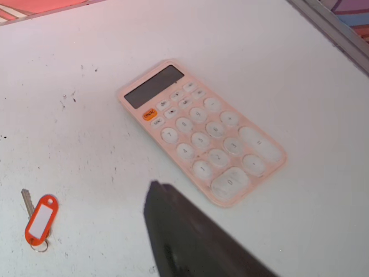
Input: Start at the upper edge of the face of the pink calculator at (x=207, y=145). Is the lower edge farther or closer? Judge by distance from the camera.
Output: closer
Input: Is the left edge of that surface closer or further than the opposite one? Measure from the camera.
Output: closer
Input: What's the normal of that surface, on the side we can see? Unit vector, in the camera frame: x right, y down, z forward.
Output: x=0.15, y=-0.44, z=-0.89
